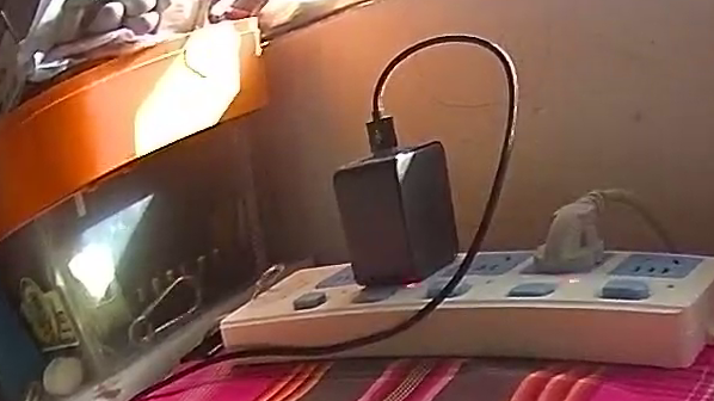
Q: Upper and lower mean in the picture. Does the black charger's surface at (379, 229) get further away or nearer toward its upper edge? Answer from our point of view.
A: Nearer.
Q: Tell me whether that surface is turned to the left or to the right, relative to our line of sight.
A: To the left.
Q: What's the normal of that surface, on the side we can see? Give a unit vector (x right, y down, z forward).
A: x=-0.52, y=0.28, z=-0.81
